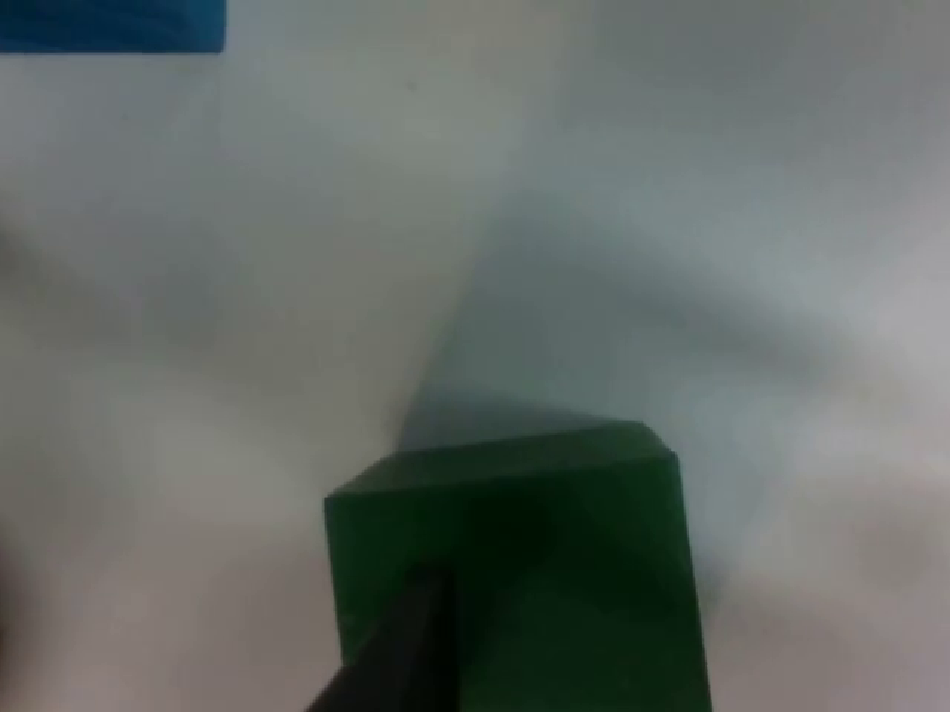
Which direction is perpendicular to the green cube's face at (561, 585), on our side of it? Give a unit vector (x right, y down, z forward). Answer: x=-0.08, y=0.03, z=-1.00
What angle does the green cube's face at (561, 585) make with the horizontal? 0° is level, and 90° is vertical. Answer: 1 degree
